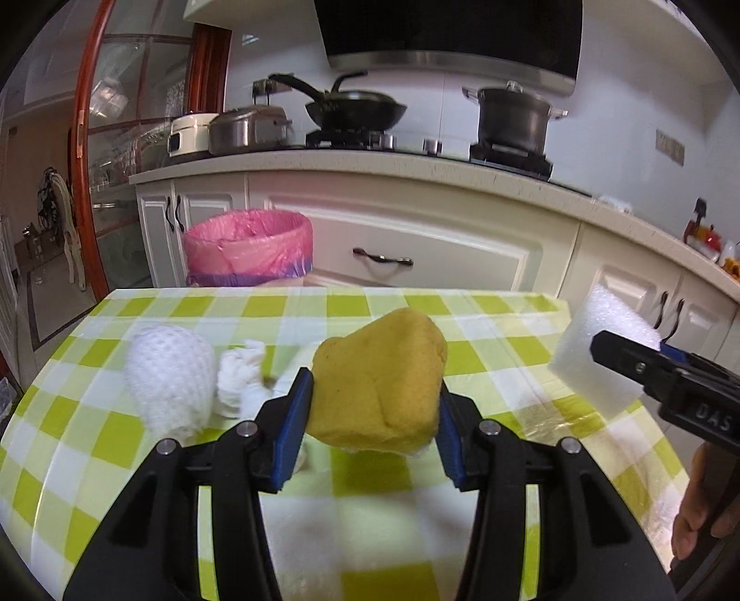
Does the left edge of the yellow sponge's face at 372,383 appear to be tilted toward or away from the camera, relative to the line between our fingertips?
Away

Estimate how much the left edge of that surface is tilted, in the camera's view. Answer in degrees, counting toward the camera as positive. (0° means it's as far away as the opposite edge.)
-34

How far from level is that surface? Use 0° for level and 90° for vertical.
39°

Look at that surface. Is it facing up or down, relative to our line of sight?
Up

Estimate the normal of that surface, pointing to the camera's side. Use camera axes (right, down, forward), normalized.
(-0.52, -0.59, -0.62)

